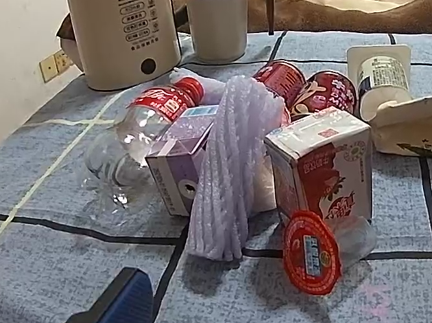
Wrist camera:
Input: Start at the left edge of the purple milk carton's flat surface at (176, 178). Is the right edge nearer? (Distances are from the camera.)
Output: yes
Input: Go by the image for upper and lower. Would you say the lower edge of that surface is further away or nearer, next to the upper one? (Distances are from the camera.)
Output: further away
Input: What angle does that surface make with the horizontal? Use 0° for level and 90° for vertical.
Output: 86°
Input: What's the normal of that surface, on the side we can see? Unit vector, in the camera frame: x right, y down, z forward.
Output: x=-0.35, y=0.52, z=-0.78
